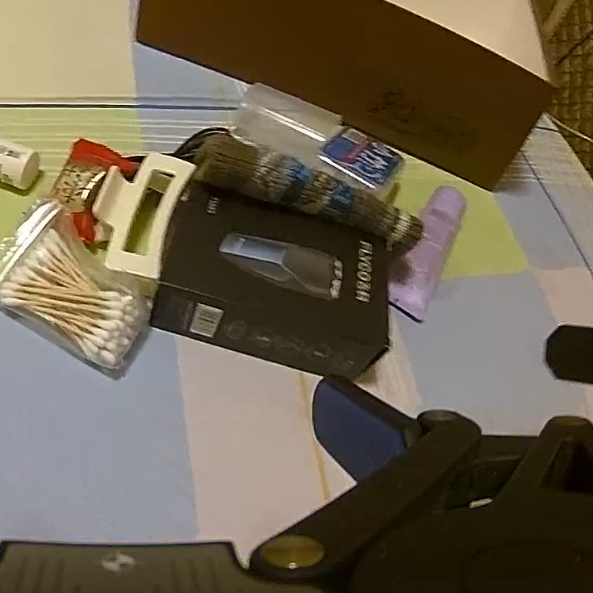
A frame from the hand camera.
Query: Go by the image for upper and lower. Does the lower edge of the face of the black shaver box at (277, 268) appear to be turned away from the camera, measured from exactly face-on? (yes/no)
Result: no
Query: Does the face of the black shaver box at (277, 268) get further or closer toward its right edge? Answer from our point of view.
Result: further
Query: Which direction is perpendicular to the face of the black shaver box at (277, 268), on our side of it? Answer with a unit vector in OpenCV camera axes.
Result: (0.30, -0.51, -0.80)
